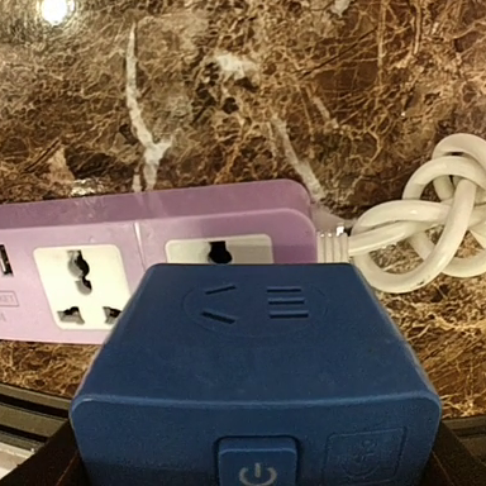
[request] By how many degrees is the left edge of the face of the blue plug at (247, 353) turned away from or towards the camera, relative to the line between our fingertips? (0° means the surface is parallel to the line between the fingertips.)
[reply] 0 degrees
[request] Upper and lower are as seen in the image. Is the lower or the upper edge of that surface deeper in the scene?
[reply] upper
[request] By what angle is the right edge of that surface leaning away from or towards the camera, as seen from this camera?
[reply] towards by 1 degree
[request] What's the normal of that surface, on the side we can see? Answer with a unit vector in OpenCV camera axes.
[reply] [-0.01, -0.94, -0.35]
